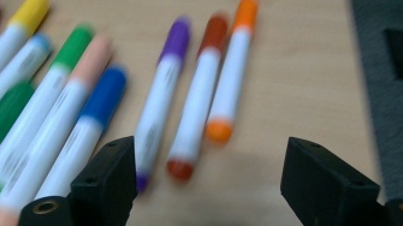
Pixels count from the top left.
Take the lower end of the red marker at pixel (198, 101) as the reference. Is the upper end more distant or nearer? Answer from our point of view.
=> More distant.
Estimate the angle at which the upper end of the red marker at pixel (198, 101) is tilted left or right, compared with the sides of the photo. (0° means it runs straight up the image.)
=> Right by 15 degrees.
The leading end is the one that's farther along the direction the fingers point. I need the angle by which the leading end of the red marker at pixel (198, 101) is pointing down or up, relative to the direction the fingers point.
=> Up by 44 degrees.
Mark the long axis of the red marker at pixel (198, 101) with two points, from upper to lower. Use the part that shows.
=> (221, 14) and (177, 180)
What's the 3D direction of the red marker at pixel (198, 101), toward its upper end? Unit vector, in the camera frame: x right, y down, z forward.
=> [0.20, -0.79, 0.57]
